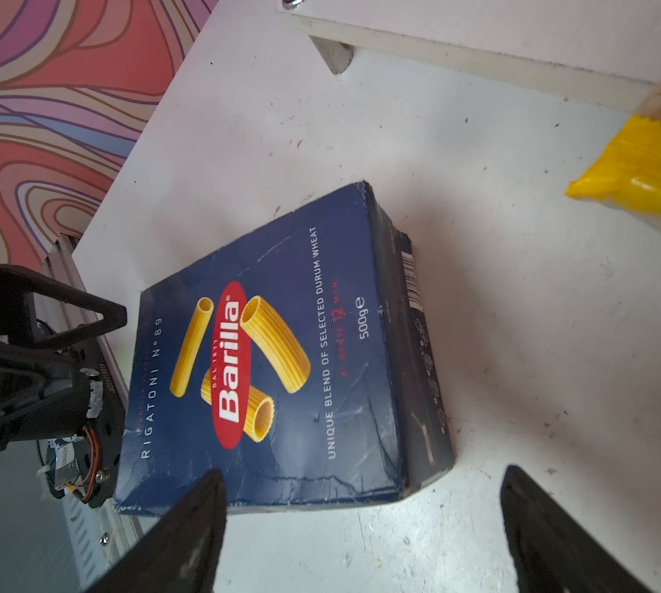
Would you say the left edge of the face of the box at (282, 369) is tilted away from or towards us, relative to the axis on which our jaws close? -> away
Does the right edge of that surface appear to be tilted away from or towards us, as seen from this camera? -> towards
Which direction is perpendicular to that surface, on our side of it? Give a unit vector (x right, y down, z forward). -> x=-0.57, y=-0.25, z=-0.78
